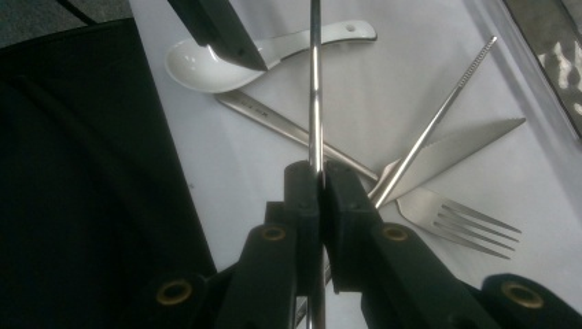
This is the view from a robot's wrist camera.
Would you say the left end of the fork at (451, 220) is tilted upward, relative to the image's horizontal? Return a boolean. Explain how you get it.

Ends: left (397, 200); right (517, 244)
Result: True

